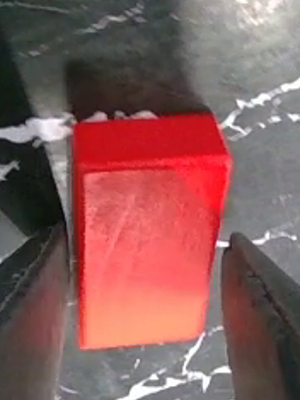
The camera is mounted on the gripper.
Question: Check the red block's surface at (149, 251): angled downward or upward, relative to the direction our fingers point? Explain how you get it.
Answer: Normal (right, down, forward): (0.17, 0.67, -0.72)
Fingers: (0.01, -0.80, 0.60)
Result: up

